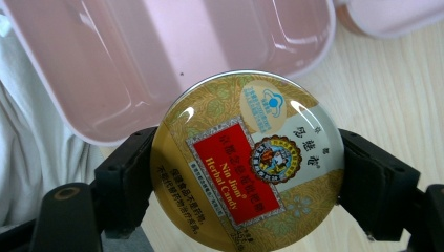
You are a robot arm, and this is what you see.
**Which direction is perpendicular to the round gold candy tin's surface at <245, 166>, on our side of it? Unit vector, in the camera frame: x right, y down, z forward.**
[-0.04, 0.21, -0.98]

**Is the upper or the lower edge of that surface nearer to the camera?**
the upper edge

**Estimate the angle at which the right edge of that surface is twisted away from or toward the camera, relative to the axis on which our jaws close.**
3° toward the camera

